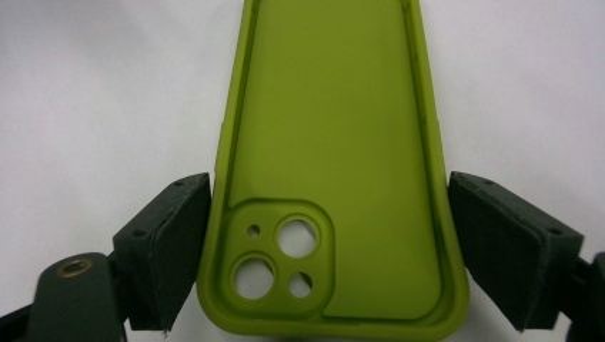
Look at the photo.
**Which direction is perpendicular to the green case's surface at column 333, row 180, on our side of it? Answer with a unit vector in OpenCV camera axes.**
(0.00, -0.40, -0.92)

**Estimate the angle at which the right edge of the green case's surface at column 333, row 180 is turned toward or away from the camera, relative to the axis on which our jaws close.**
0 degrees

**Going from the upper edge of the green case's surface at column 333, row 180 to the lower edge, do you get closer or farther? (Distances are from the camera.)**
Closer

